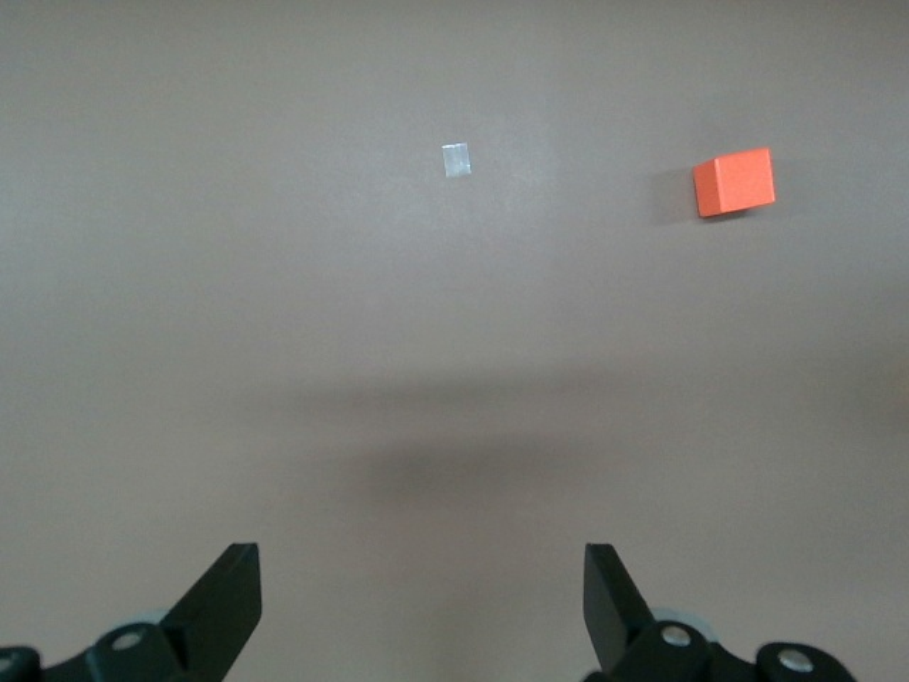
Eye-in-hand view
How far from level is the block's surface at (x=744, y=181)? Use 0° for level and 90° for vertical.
2 degrees
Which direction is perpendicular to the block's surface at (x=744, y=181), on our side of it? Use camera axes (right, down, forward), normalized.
(-0.04, 0.16, -0.99)
